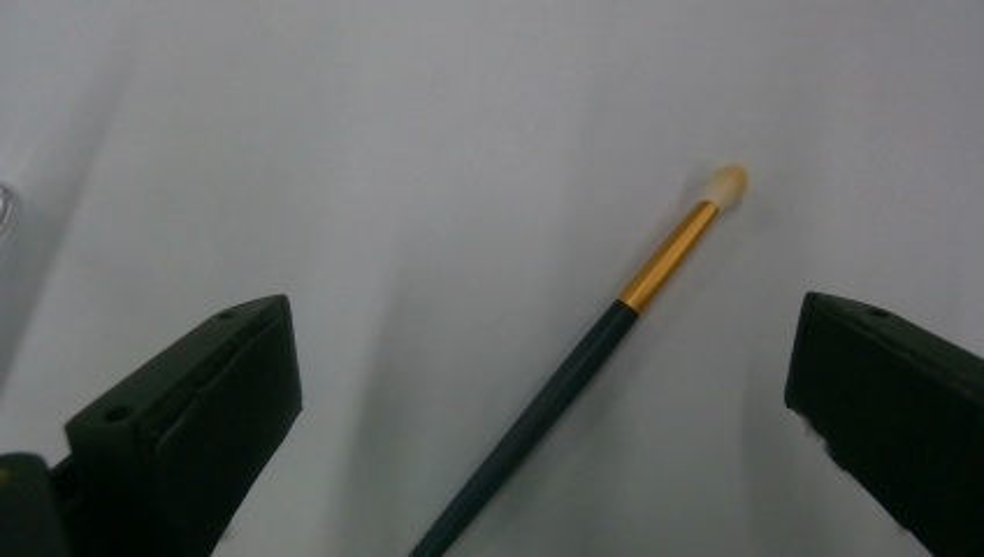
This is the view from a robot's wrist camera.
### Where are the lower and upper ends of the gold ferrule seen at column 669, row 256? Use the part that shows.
column 627, row 306 and column 712, row 203

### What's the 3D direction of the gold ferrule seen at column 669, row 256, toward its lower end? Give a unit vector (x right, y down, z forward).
(-0.66, 0.74, -0.13)

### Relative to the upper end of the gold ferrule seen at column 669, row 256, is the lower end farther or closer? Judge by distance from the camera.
Closer.

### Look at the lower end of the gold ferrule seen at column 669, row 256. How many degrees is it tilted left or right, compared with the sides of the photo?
39 degrees left.

